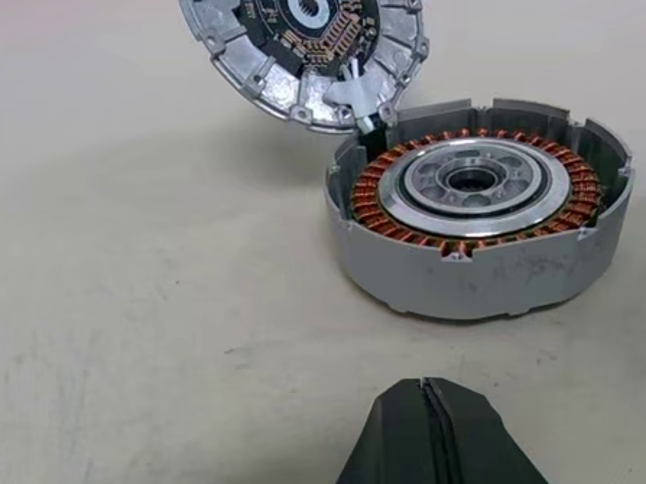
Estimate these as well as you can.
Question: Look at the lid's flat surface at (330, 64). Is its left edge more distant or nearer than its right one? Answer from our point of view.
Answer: Nearer.

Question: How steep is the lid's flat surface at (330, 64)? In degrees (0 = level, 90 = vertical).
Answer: 40°.

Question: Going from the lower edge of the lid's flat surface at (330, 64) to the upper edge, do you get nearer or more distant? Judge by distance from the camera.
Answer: More distant.

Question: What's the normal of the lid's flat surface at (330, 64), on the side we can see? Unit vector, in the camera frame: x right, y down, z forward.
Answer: [0.33, -0.40, -0.86]

